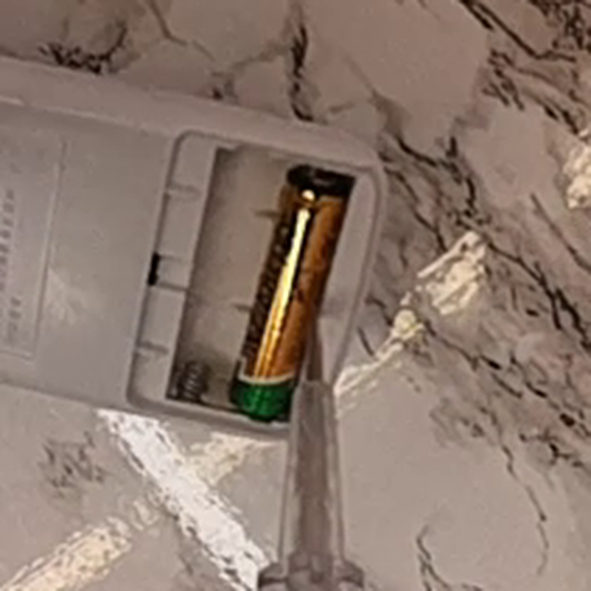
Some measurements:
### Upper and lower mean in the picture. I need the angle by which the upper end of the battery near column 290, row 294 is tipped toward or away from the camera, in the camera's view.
21 degrees toward the camera

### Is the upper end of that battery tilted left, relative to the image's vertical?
nope

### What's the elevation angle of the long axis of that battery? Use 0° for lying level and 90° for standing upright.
11 degrees

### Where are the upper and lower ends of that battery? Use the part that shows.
column 325, row 169 and column 255, row 419

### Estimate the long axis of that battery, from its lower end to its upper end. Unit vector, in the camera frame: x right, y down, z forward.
[0.25, -0.90, -0.35]

